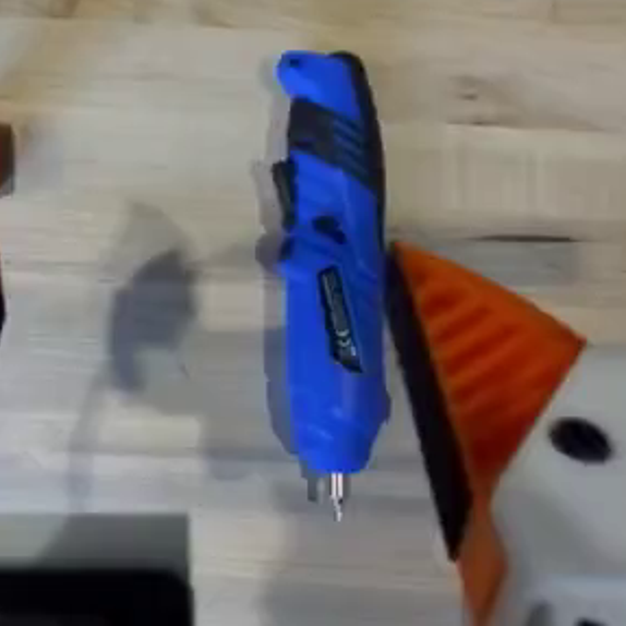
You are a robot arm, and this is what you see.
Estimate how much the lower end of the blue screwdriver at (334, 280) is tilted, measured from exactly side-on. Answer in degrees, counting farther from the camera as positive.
-4
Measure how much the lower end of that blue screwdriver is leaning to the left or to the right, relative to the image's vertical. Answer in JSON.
{"direction": "right", "degrees": 1}
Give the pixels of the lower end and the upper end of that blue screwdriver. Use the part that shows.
(340, 520) and (329, 50)
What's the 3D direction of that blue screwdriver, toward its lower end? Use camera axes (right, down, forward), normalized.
x=0.01, y=1.00, z=-0.02
